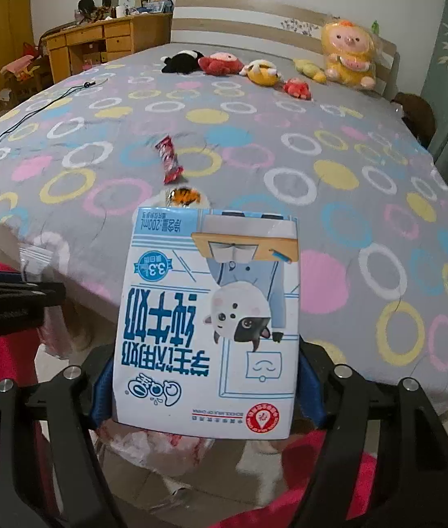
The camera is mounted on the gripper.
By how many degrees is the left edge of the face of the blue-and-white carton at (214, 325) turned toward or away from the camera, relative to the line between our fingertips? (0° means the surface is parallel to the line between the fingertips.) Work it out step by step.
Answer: Normal (right, down, forward): (-0.01, -0.28, -0.96)
Line between the fingertips: (1.00, 0.00, 0.06)
Result: Away from the camera by 4 deg
